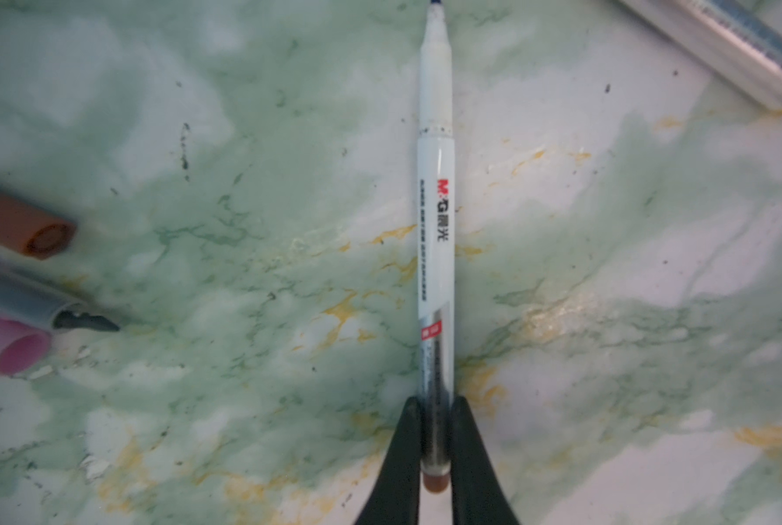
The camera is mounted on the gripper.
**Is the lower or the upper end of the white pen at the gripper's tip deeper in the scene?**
Lower

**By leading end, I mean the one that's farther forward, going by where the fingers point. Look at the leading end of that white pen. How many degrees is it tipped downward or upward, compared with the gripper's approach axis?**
71 deg up

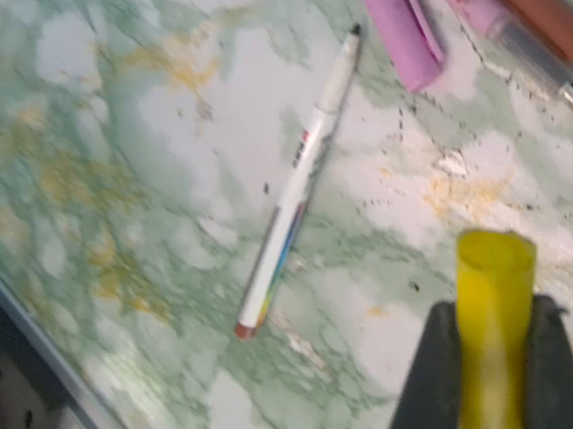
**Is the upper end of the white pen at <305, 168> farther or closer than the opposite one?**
Closer

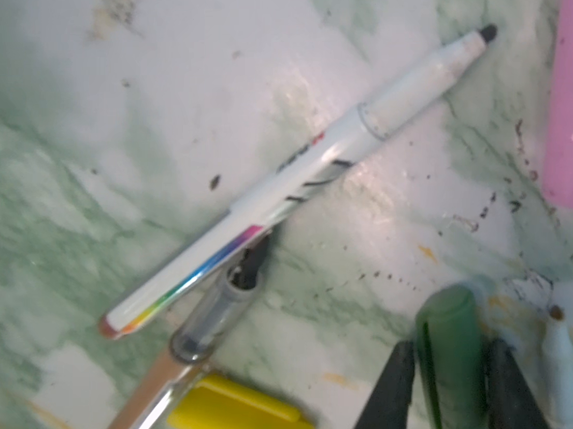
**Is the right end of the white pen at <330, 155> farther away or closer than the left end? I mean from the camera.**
Closer

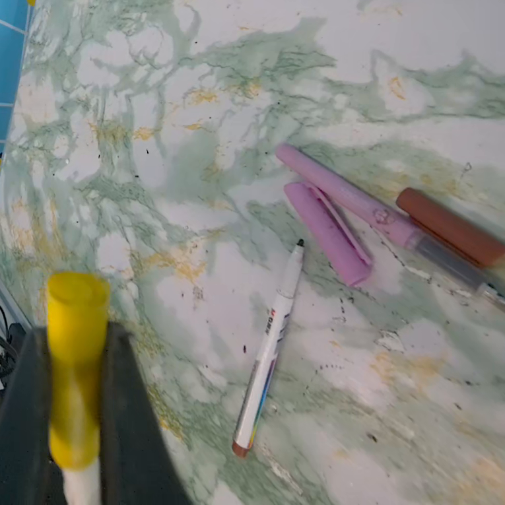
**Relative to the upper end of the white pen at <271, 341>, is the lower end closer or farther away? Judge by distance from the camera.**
Farther away

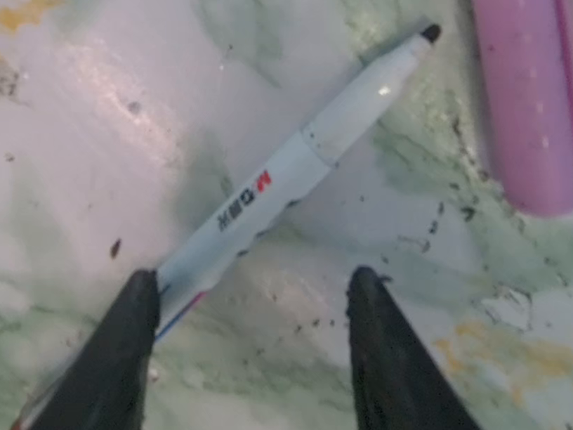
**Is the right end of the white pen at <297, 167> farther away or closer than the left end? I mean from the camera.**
Closer

